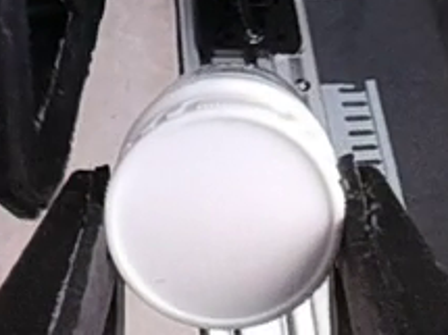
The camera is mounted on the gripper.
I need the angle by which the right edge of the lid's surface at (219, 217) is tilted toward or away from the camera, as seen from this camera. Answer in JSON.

{"direction": "none", "degrees": 0}

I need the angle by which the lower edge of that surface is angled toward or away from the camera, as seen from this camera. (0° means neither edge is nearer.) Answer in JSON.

{"direction": "away", "degrees": 18}

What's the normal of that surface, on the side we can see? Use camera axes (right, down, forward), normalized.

x=0.00, y=0.24, z=-0.97

